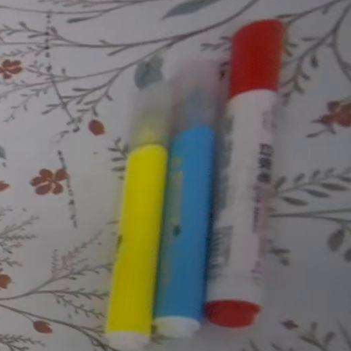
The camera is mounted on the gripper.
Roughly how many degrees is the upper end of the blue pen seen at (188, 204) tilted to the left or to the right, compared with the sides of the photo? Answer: 4 deg to the right
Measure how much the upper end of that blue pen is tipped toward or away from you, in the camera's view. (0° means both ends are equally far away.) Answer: 31 deg away from me
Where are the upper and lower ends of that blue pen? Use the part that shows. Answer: (197, 61) and (179, 338)
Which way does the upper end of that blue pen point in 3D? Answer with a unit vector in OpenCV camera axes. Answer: [-0.01, -0.85, 0.53]
